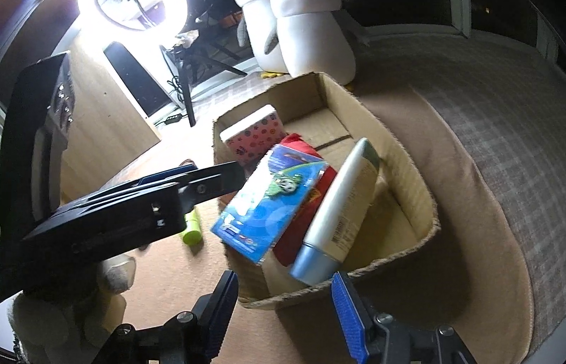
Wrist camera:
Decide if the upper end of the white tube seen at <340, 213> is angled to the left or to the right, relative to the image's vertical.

Right.

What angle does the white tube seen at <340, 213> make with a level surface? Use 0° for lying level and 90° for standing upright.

5 deg.

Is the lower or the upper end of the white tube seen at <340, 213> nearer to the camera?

Lower.

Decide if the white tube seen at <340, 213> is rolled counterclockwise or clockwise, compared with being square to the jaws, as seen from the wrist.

CW.

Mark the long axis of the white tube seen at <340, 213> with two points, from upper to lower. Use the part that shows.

<370, 140> and <306, 284>

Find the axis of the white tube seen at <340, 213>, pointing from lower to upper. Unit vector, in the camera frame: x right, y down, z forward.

x=0.45, y=-0.84, z=0.29

